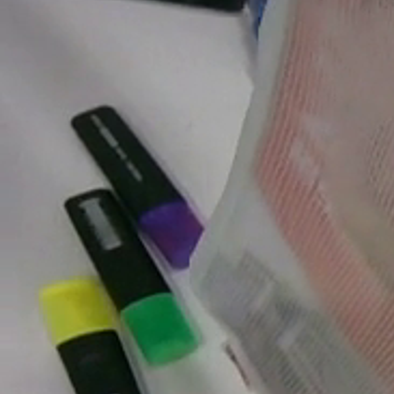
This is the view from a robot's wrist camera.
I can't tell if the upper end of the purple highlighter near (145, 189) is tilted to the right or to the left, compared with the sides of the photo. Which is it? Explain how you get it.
Ends: upper (88, 111); lower (196, 261)
Result: To the left.

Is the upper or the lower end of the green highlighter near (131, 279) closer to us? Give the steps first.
Ends: upper (80, 194); lower (179, 357)
Axis, lower to upper (right, down, forward): [-0.39, -0.75, 0.54]
Result: The lower end.

